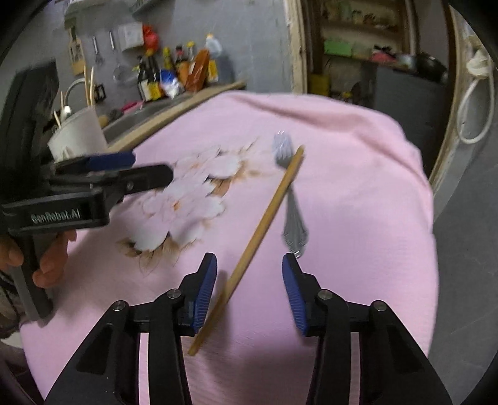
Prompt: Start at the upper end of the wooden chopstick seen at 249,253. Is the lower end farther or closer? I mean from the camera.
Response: Closer.

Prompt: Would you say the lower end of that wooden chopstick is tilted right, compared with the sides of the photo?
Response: No.

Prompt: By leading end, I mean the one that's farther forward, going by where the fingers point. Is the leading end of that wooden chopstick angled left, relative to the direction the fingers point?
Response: No.

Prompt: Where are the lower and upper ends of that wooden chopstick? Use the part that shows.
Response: 190,355 and 303,146

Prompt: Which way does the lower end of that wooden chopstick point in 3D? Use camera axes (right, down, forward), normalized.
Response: x=-0.44, y=0.70, z=-0.56

